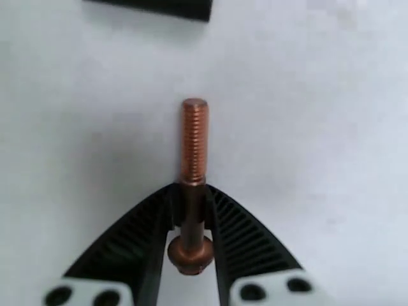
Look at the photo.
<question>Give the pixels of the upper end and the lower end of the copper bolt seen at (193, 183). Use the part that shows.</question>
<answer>(196, 98) and (190, 274)</answer>
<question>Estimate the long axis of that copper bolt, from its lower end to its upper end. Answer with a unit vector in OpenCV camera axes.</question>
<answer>(0.04, -0.92, -0.39)</answer>
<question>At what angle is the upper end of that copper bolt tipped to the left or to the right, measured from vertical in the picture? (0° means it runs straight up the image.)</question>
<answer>2° right</answer>
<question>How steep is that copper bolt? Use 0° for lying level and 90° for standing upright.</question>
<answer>7°</answer>
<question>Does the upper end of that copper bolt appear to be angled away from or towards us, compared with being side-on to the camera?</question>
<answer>towards</answer>
